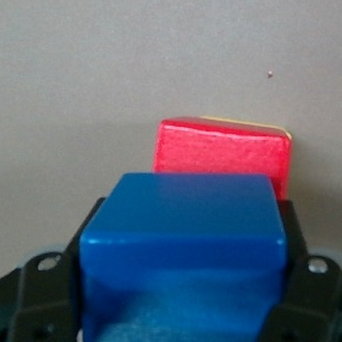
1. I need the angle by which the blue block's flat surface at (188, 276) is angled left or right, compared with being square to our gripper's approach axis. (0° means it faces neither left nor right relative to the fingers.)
2° left
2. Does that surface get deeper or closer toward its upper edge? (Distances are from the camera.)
Closer
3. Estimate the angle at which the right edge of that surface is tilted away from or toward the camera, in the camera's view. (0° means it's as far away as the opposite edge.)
7° toward
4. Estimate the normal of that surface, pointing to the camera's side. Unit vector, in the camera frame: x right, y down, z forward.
x=-0.15, y=0.29, z=-0.94
